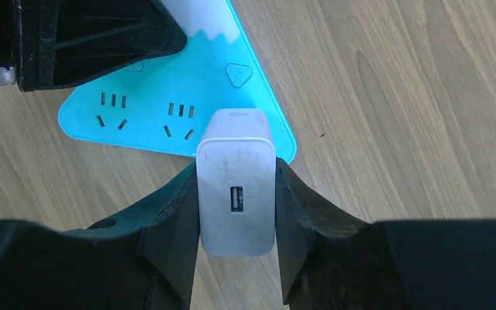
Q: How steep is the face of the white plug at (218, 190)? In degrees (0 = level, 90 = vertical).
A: 10 degrees.
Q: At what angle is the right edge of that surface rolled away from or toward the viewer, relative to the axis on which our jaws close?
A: 2 degrees away from the viewer.
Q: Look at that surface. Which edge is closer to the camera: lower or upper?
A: The upper edge.
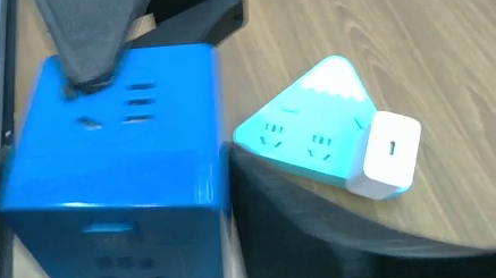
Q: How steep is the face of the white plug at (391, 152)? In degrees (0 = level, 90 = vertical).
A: 12 degrees.
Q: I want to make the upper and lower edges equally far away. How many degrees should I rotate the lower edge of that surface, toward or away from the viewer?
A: Turn it 18 degrees away from the viewer.
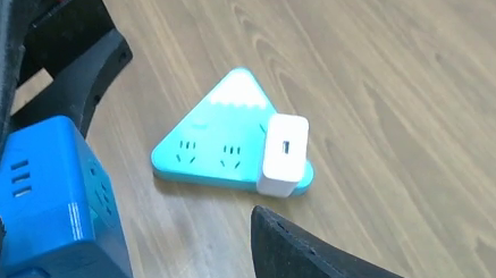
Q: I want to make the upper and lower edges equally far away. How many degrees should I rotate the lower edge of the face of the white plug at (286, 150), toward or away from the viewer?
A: Turn it 20 degrees away from the viewer.
